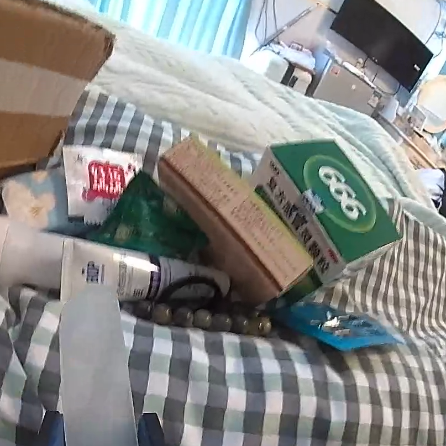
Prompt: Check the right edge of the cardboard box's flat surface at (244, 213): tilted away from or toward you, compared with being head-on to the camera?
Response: away from me

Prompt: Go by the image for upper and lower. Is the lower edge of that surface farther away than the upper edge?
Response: nope

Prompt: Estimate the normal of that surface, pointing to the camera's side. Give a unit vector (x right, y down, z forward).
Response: (0.14, -0.39, -0.91)

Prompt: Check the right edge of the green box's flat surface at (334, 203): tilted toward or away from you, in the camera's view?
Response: away from me

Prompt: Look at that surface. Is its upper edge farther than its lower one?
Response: yep

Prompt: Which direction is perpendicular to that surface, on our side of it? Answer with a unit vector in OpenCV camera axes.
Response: (0.27, -0.52, -0.81)

